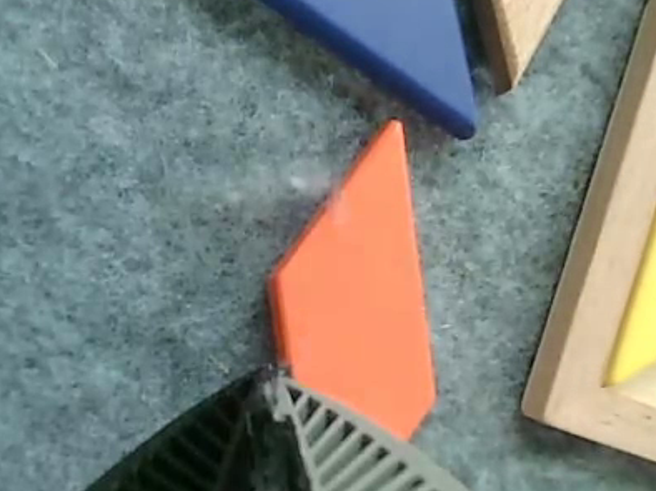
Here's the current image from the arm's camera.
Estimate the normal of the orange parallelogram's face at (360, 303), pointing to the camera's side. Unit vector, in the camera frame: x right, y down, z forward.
x=0.28, y=-0.01, z=-0.96
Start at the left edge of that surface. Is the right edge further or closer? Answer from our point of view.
further
